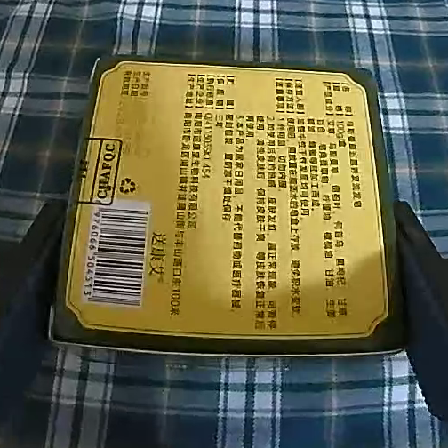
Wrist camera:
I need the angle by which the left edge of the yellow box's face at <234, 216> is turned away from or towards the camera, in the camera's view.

5 degrees towards the camera

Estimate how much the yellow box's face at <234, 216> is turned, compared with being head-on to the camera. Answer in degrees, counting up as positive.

21

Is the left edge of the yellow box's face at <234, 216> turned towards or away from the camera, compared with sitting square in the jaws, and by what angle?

3 degrees towards the camera

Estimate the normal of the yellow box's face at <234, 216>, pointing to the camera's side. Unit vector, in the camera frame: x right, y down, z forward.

x=0.06, y=-0.34, z=-0.94

